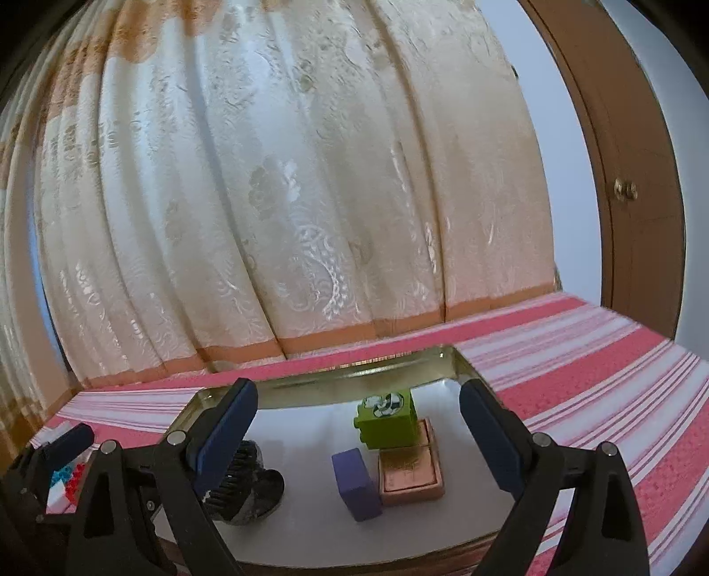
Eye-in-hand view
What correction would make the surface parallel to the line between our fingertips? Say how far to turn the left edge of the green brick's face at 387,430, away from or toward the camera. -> turn it toward the camera by 9 degrees
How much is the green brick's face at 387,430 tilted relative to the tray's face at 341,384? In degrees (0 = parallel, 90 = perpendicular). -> 10 degrees
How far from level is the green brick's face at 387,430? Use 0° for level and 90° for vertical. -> 83 degrees
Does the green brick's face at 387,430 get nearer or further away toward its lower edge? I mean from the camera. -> further away
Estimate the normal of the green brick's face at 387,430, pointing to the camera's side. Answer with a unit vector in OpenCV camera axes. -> (-0.17, 0.16, -0.97)
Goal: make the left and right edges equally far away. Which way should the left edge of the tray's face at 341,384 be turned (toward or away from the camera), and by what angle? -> turn it toward the camera by 4 degrees
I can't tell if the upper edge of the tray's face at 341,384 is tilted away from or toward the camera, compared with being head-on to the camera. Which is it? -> toward
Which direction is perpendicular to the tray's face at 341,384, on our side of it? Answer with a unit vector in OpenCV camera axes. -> (-0.02, 0.08, -1.00)
